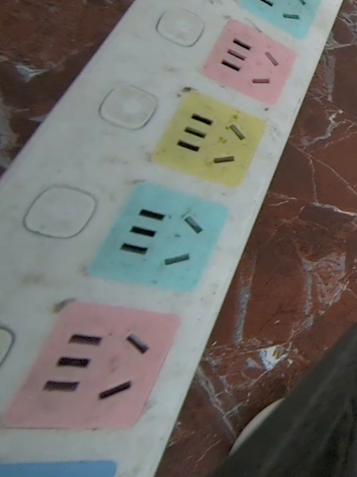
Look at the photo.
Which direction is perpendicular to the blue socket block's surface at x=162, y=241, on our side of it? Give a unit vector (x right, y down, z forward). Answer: [0.17, -0.12, -0.98]
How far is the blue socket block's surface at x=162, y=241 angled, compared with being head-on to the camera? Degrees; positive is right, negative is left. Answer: 8
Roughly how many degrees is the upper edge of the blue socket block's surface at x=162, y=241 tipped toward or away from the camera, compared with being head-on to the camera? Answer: away from the camera by 7 degrees
